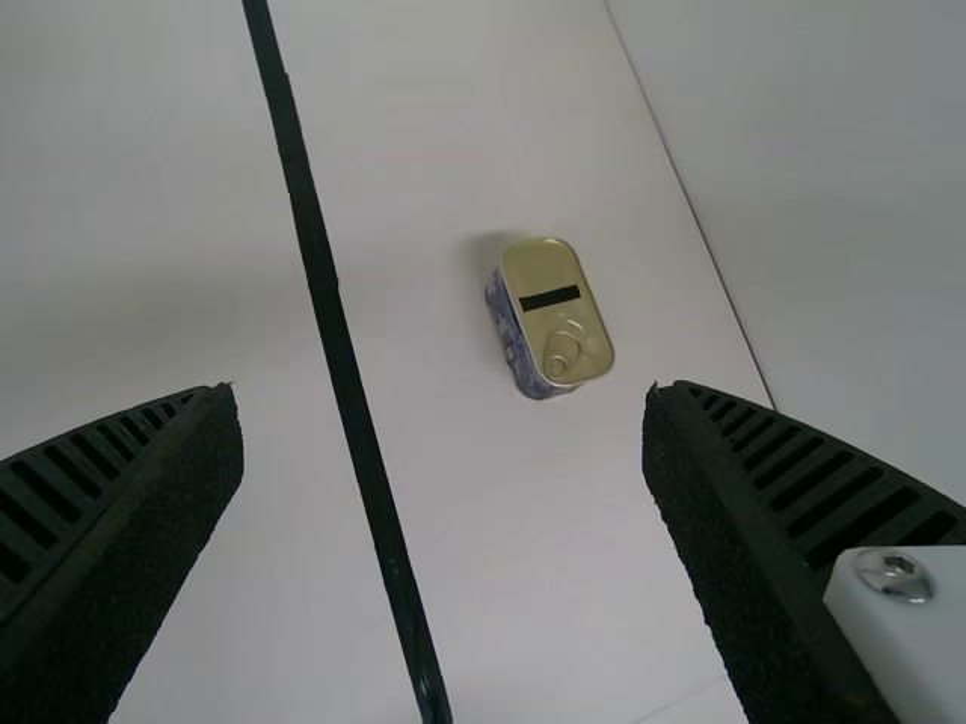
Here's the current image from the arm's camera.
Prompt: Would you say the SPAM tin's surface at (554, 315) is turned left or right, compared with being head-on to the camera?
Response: Right

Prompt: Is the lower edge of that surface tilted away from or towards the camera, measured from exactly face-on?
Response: Towards the camera

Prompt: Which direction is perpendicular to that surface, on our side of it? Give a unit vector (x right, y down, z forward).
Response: [0.21, -0.29, -0.93]

